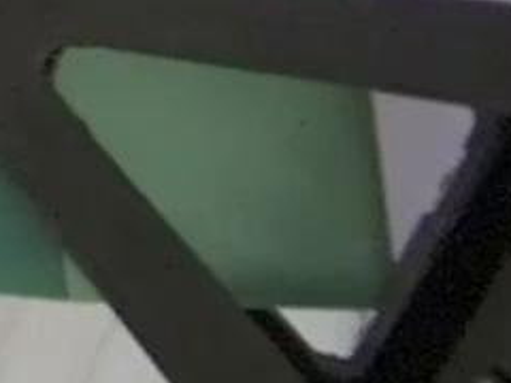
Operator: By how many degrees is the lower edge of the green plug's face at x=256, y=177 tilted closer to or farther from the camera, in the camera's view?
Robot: 8° farther.
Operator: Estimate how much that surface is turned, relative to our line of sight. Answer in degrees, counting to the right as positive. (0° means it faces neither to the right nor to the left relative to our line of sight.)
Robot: 13
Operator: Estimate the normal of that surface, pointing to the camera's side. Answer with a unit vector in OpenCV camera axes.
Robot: [0.22, 0.14, -0.97]
